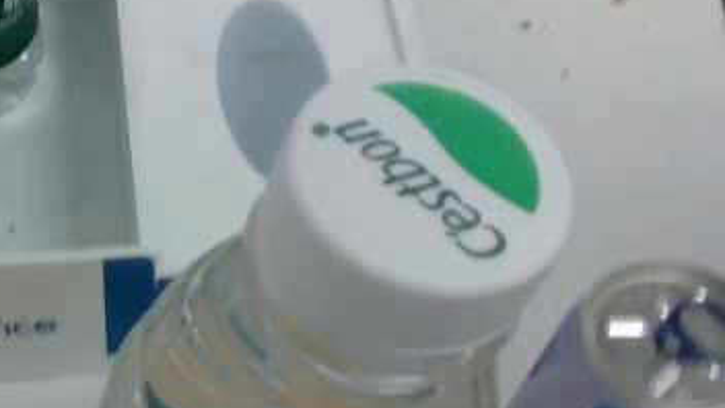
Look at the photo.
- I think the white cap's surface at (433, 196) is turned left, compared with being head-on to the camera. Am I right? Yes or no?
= No.
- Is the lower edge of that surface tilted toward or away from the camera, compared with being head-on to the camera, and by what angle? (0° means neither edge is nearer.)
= 43 degrees toward the camera.
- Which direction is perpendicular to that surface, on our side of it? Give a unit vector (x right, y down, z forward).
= (0.19, -0.66, -0.72)
